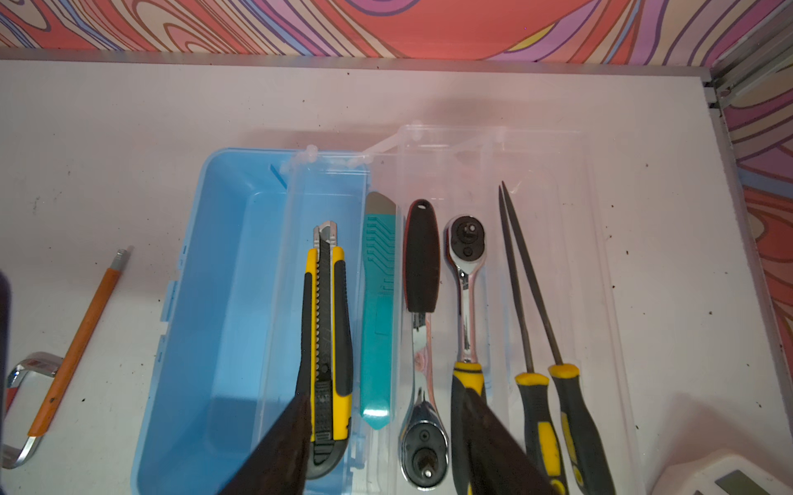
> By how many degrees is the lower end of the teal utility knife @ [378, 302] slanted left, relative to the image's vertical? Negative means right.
2
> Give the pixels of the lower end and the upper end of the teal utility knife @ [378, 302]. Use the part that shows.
[374, 429] and [381, 192]
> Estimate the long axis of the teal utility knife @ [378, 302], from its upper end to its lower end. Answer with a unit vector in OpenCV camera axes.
(-0.02, 0.97, -0.23)
